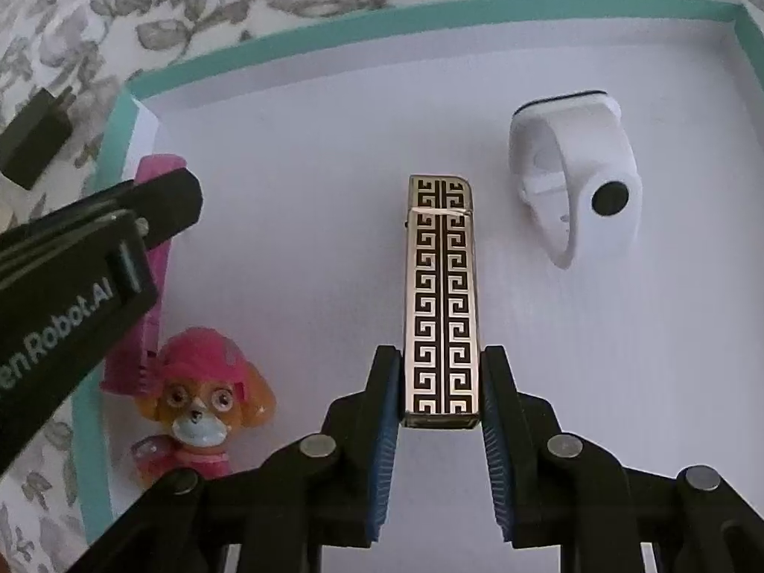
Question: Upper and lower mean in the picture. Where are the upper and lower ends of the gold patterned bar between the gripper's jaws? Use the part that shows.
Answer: (437,175) and (445,428)

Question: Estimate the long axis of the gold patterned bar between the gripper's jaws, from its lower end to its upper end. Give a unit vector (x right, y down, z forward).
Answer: (0.04, -0.87, 0.49)

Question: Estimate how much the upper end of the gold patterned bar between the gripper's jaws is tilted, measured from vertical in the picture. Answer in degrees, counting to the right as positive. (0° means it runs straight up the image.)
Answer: -2

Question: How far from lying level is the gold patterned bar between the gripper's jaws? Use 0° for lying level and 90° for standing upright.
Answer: 17 degrees.

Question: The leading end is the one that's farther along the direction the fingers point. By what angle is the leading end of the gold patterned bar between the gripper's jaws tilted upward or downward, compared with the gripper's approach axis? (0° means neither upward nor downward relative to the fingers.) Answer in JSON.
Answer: {"direction": "up", "degrees": 40}

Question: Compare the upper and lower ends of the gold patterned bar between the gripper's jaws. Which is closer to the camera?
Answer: The lower end.

